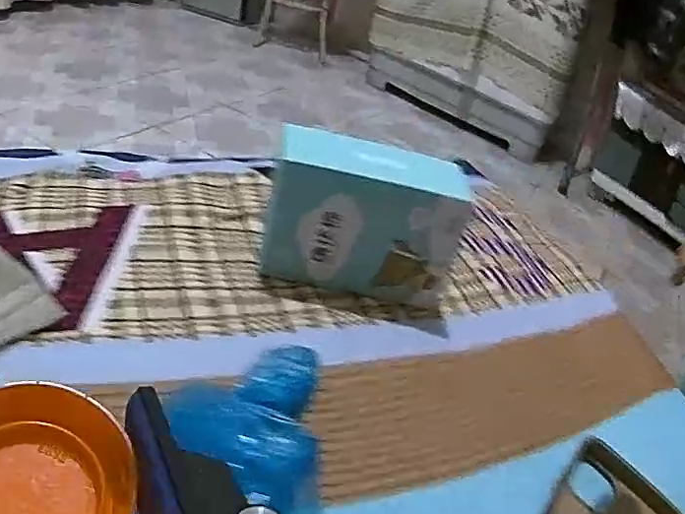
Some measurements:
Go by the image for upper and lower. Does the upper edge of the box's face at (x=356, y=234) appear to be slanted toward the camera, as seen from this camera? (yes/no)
yes
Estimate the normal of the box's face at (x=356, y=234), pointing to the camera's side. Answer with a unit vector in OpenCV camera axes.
(0.06, 0.52, -0.85)
